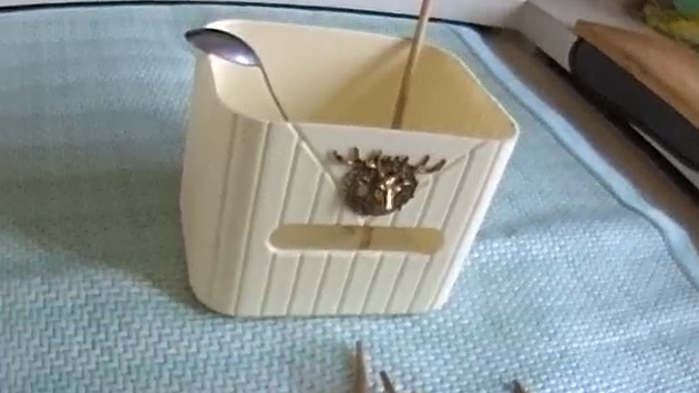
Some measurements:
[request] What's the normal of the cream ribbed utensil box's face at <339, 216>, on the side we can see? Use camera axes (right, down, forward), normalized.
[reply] (0.24, 0.59, -0.77)
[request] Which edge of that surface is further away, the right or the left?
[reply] right
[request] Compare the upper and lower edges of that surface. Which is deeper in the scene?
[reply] lower
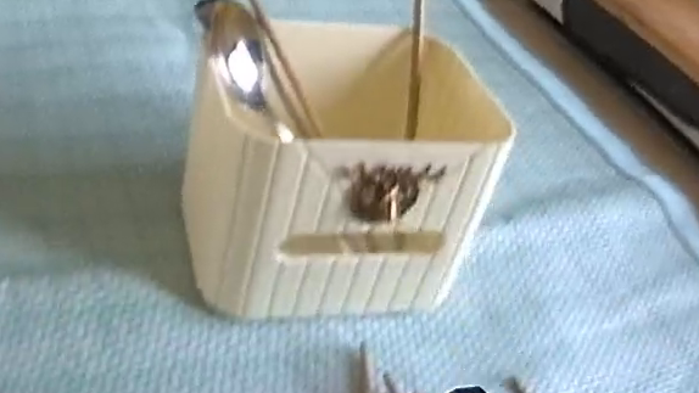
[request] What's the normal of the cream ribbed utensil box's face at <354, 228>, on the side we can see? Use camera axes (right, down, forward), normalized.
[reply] (0.27, 0.64, -0.72)
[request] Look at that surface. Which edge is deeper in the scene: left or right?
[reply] right
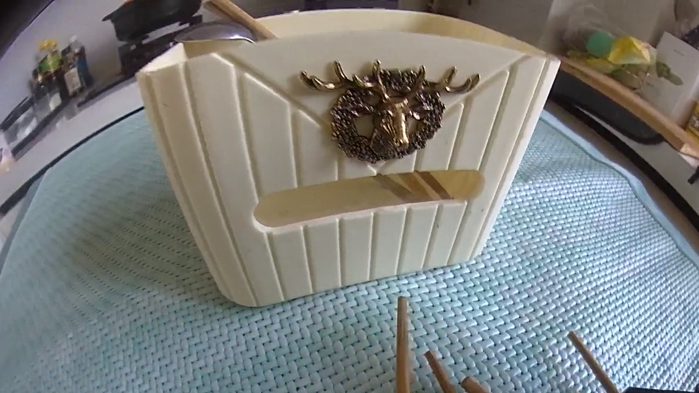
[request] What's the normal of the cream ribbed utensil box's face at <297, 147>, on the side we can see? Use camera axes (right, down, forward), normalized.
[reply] (0.23, 0.60, -0.77)
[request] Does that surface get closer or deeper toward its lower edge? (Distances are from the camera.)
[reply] deeper
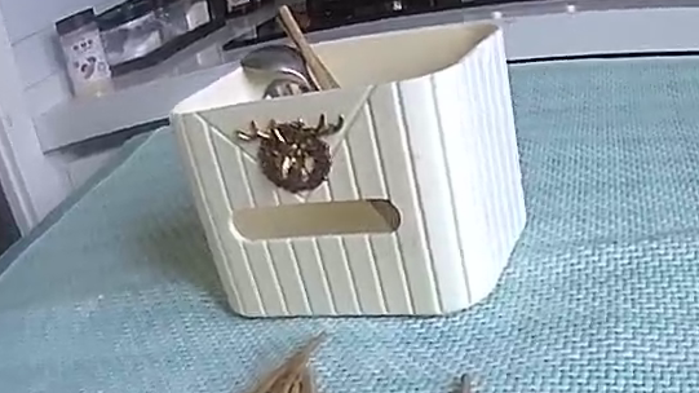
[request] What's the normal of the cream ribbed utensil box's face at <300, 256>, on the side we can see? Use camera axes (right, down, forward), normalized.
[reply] (-0.38, 0.42, -0.82)
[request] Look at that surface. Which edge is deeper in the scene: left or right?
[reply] left
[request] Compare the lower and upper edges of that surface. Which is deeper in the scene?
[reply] lower
